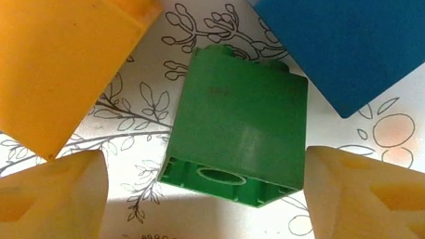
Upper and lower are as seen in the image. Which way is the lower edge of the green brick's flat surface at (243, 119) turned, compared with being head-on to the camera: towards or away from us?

Towards.

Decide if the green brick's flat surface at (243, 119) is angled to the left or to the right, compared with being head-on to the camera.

Right.

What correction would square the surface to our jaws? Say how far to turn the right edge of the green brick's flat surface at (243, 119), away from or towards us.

Turn it towards us by 13°.

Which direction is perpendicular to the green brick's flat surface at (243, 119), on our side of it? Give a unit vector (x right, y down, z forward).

(0.24, -0.33, -0.91)

